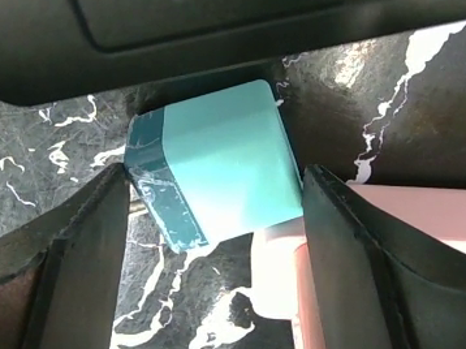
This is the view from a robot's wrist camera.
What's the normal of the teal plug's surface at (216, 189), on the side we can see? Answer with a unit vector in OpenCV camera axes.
x=0.02, y=0.64, z=-0.77
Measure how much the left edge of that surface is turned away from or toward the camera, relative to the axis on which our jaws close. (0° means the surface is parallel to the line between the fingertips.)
0°
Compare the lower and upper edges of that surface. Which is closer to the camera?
upper
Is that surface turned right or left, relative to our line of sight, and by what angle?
0°
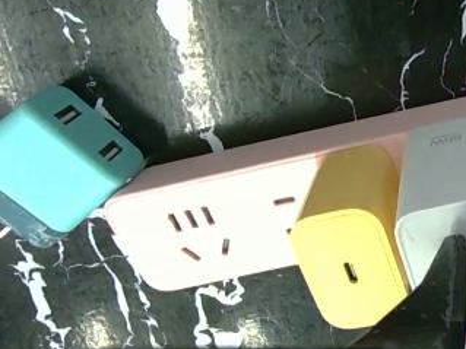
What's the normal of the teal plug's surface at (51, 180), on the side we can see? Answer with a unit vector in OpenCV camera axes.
x=-0.26, y=0.44, z=-0.86
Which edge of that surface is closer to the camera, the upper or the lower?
upper
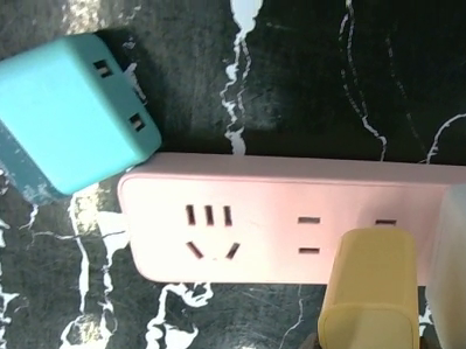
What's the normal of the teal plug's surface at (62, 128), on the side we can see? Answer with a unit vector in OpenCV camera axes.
x=-0.13, y=0.32, z=-0.94
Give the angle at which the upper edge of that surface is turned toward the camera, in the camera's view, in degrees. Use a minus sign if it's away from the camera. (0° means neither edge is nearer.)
17
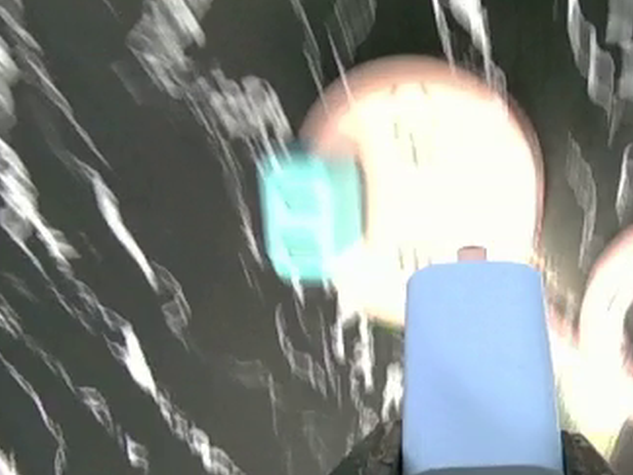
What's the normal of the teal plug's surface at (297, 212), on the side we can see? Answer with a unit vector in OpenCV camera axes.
x=-0.33, y=0.22, z=-0.92
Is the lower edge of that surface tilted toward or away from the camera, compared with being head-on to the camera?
away
